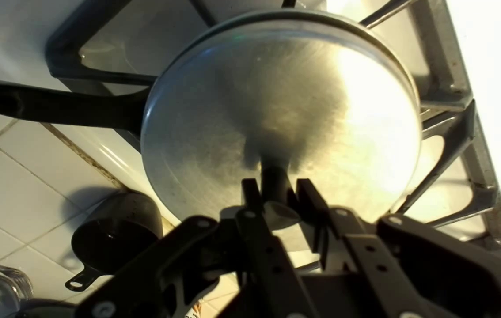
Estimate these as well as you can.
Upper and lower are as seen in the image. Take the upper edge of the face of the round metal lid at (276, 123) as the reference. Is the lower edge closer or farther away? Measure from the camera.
Farther away
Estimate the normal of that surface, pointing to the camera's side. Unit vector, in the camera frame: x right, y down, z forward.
[-0.03, 0.61, -0.79]
